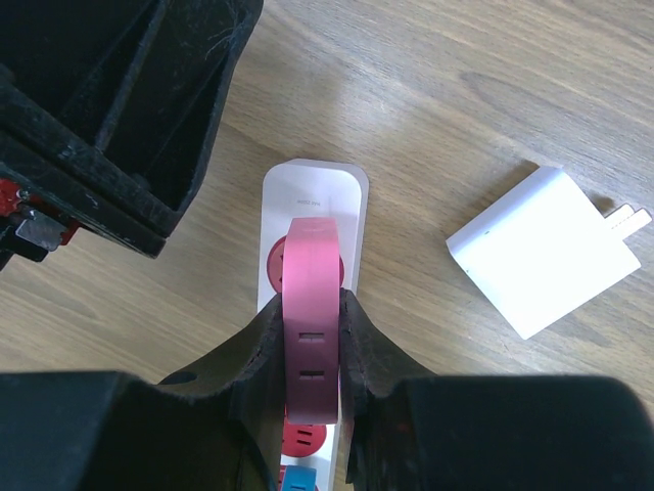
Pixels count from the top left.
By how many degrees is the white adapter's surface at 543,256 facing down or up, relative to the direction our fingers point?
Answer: 35° up
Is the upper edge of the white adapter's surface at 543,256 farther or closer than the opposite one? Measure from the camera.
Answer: Closer
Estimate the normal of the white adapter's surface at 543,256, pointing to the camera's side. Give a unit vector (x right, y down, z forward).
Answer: x=-0.19, y=0.25, z=-0.95
